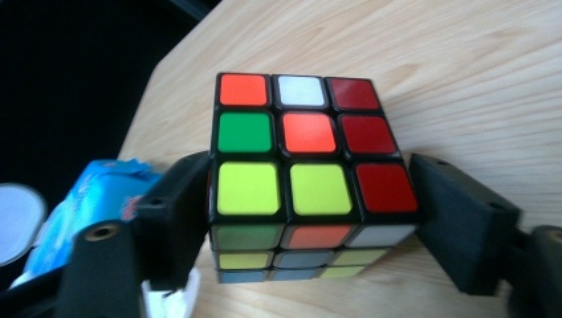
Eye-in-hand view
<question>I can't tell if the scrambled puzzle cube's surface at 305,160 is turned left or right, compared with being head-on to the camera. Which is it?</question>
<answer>Right.</answer>
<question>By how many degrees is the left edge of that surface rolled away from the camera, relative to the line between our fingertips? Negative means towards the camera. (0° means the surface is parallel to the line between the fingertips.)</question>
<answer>-4</answer>
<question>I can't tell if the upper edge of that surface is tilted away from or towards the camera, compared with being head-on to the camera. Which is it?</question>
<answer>Away from the camera.</answer>
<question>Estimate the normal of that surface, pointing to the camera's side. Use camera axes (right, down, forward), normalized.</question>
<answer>[0.08, -0.58, -0.81]</answer>
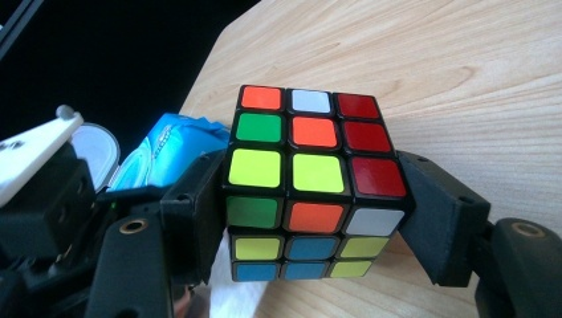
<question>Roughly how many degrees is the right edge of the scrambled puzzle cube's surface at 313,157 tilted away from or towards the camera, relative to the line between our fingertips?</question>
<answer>5 deg away from the camera.</answer>
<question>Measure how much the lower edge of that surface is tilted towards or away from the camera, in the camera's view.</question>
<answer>44 deg towards the camera.</answer>
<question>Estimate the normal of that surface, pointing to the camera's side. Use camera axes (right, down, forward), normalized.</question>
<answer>[0.09, -0.68, -0.72]</answer>
